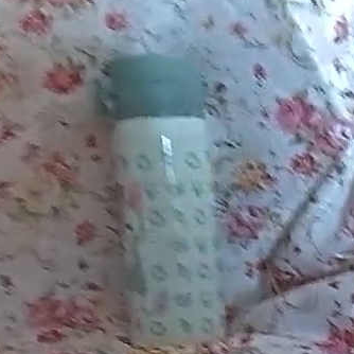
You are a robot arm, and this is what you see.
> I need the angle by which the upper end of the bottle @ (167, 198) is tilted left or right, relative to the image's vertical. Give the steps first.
Ends: upper (149, 54); lower (178, 343)
Result: Left by 6 deg.
